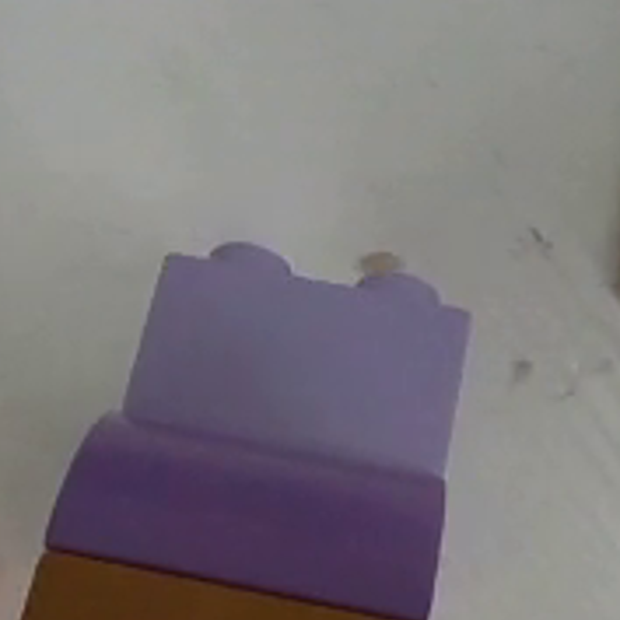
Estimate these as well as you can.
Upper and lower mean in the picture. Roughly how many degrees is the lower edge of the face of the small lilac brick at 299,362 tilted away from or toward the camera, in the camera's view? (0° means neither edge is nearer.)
Toward the camera by 26 degrees

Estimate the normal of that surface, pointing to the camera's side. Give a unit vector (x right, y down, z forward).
[0.07, -0.47, -0.88]

